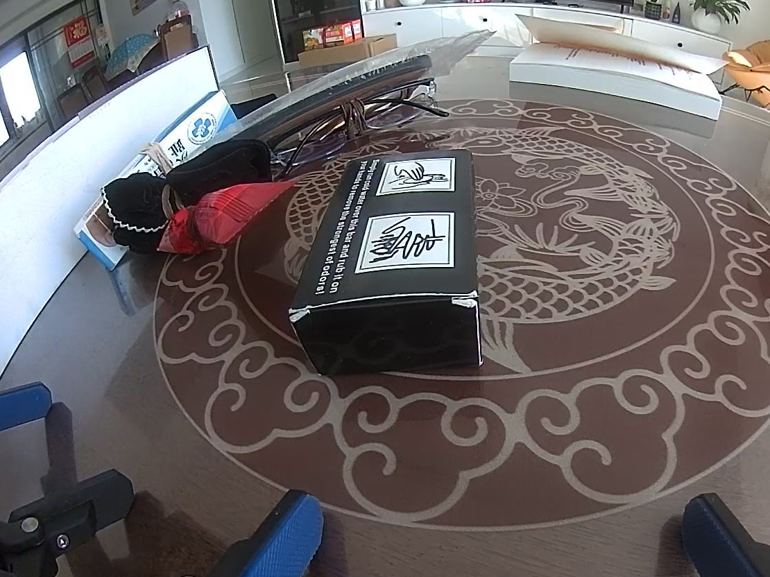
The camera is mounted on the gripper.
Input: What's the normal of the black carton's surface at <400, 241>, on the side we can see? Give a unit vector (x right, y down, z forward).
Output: (-0.20, -0.73, -0.66)
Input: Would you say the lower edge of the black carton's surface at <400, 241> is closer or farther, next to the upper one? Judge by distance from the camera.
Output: closer
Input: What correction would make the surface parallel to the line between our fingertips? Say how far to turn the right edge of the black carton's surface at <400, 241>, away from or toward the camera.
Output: 0°
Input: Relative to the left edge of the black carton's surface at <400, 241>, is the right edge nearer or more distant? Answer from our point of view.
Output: nearer
